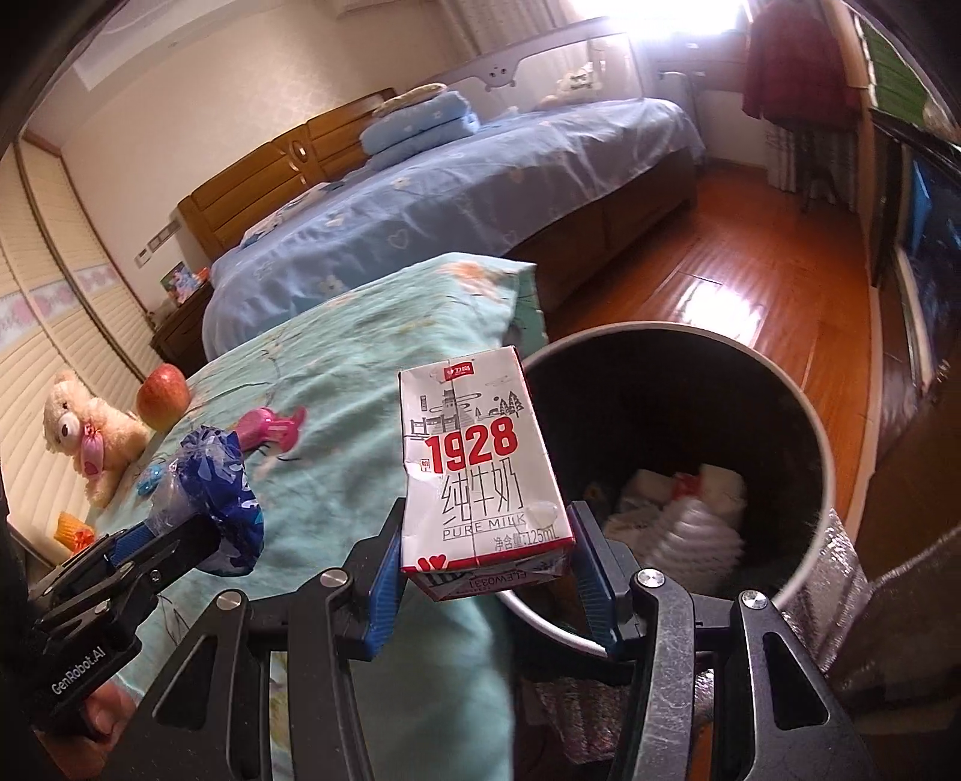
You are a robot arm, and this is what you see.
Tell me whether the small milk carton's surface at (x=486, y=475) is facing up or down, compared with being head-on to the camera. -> up
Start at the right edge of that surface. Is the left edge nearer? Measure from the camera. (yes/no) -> no
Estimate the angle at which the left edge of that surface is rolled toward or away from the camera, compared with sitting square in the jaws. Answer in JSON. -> {"direction": "away", "degrees": 12}
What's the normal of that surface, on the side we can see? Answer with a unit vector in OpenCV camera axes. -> (-0.21, -0.68, -0.70)
